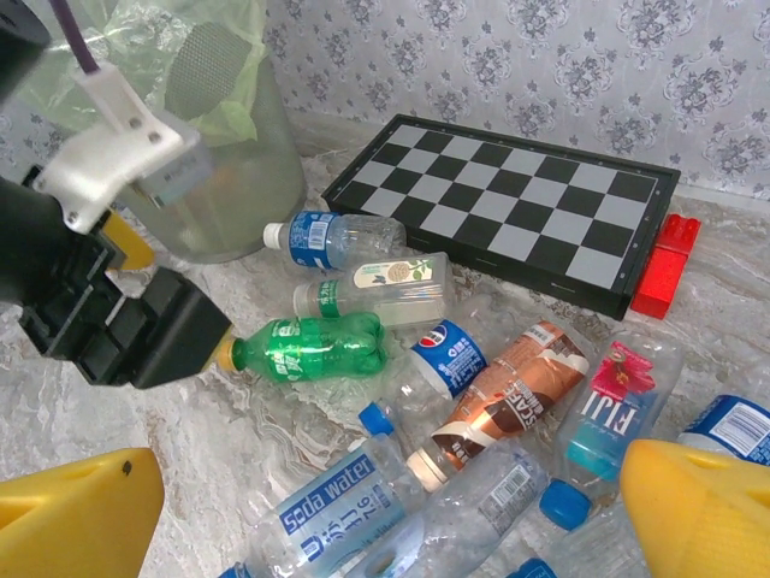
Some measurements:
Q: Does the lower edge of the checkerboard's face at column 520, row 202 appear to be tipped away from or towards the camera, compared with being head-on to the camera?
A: towards the camera
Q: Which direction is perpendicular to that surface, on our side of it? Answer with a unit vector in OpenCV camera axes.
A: x=-0.18, y=-0.60, z=-0.78
